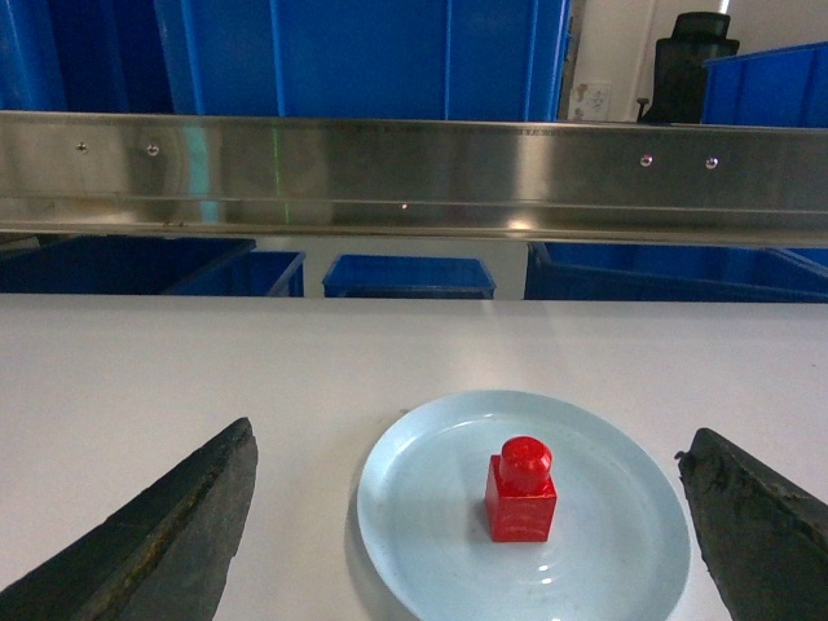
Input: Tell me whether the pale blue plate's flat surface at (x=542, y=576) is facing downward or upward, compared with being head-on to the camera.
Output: up
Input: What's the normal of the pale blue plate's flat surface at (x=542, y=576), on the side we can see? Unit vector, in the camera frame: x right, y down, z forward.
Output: (0.01, -0.87, -0.50)
